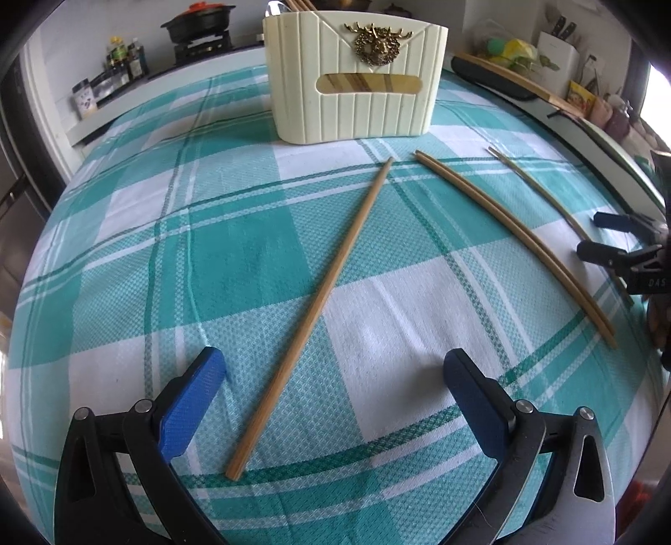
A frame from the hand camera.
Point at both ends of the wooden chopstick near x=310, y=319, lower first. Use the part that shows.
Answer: x=230, y=478 and x=391, y=158
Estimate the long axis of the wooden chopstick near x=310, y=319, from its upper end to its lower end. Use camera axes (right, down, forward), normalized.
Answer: (-0.38, 0.76, -0.52)
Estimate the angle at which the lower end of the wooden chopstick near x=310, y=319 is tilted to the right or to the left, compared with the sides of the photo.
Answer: left by 27 deg
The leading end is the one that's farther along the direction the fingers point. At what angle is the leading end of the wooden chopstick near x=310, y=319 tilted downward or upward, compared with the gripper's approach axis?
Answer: up by 42 deg
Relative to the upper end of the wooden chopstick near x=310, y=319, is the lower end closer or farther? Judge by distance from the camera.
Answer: closer
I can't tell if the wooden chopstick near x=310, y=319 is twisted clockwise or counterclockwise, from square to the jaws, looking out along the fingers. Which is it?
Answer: CW
